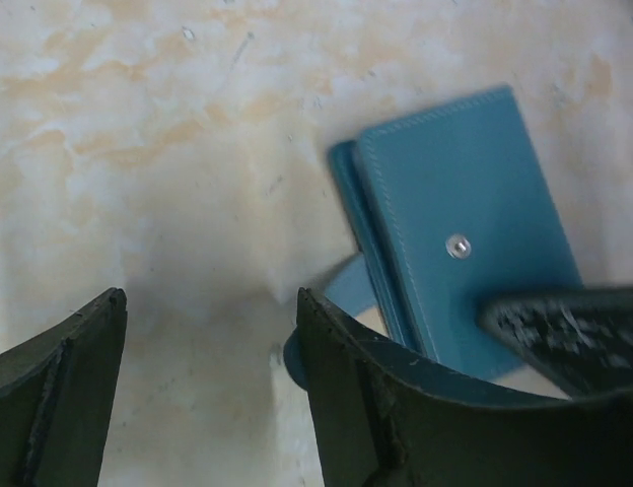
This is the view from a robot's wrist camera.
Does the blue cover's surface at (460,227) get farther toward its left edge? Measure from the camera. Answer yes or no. no
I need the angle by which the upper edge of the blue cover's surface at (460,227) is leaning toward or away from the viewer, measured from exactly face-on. 4 deg away
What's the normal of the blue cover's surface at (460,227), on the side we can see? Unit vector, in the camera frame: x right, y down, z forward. x=0.39, y=-0.02, z=-0.92
